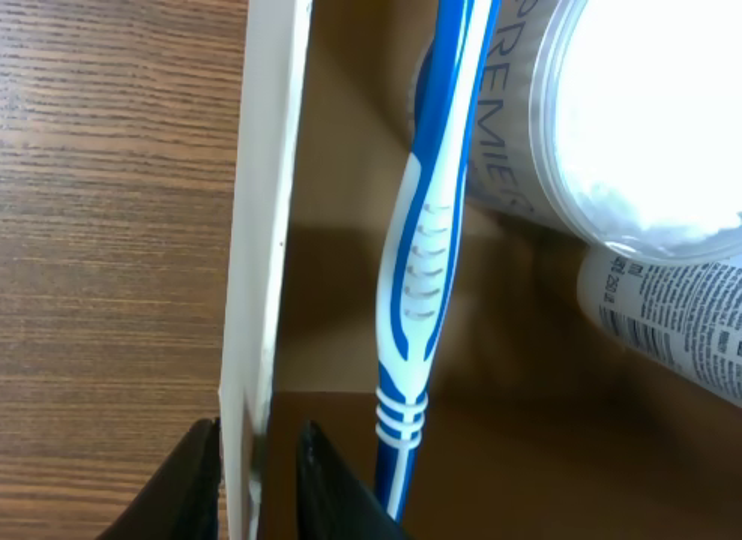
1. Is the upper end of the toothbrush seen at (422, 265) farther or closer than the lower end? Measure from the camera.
Closer
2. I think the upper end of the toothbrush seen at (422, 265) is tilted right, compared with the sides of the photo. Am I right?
Yes
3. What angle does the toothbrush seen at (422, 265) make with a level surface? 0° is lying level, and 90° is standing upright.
3 degrees
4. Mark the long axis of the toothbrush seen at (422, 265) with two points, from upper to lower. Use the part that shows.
(462, 0) and (381, 515)
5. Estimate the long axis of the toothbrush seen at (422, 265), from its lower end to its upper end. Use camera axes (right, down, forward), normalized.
[0.13, -0.97, -0.19]
